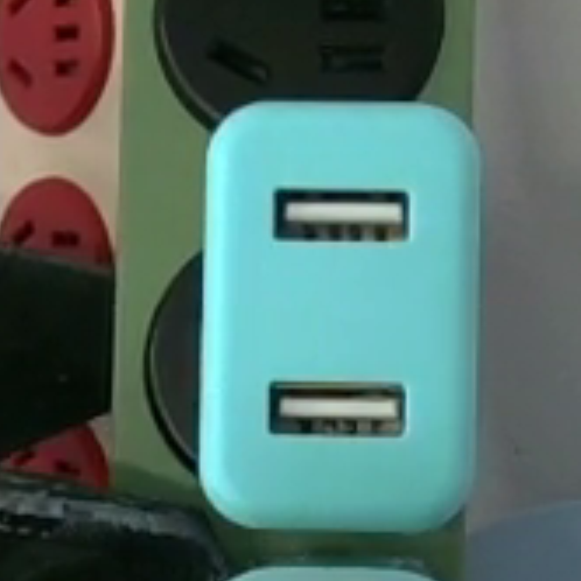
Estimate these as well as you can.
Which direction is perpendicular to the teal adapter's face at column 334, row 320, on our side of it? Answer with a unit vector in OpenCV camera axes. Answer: (-0.10, -0.17, -0.98)
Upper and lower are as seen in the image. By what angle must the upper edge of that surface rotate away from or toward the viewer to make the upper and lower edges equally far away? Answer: Turn it 8 degrees toward the viewer.
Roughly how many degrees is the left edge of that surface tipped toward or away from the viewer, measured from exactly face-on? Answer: 4 degrees away.
